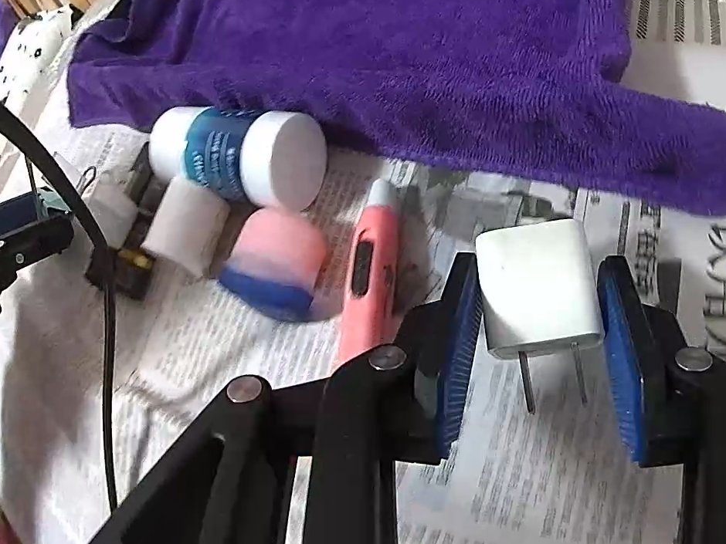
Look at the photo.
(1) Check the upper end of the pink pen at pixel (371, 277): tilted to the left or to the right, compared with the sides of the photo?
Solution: to the right
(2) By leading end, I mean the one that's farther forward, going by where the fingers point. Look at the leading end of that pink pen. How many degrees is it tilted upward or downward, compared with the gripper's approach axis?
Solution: upward by 38 degrees
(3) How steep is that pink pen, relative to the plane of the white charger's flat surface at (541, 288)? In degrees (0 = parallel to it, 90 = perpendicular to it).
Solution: 8 degrees
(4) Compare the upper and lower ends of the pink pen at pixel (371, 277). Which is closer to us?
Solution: the lower end
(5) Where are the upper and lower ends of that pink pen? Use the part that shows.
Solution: (389, 181) and (358, 373)
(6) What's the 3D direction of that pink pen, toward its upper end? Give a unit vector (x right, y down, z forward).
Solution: (0.18, -0.92, 0.34)
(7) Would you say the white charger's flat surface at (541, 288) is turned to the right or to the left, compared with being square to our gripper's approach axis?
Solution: to the left
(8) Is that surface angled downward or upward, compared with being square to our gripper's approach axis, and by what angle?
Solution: upward by 44 degrees
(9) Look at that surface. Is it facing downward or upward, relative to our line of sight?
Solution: upward
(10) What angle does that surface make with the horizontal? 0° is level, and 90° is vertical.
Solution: 5 degrees
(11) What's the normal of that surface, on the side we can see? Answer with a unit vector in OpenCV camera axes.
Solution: (-0.46, -0.25, -0.85)
